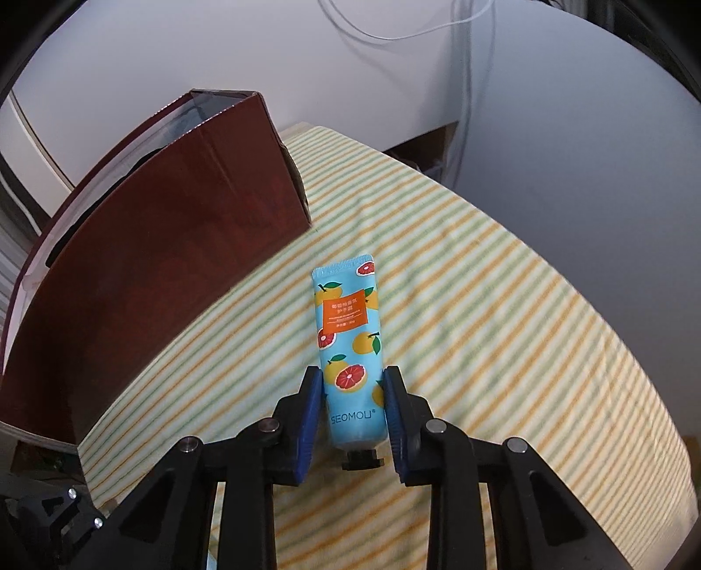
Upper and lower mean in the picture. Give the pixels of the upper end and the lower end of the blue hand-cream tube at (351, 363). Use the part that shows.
(340, 256) and (362, 469)
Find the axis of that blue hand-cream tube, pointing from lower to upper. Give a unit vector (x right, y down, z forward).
x=-0.10, y=-0.86, z=0.51
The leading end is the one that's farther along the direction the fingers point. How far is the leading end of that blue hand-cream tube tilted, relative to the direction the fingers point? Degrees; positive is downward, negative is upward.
-49
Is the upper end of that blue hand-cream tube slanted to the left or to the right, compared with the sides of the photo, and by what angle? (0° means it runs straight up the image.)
6 degrees left
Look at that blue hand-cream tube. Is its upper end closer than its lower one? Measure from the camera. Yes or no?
no
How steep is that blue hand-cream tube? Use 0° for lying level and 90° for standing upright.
1 degree
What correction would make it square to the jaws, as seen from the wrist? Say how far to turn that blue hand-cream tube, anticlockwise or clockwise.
turn it 8 degrees clockwise
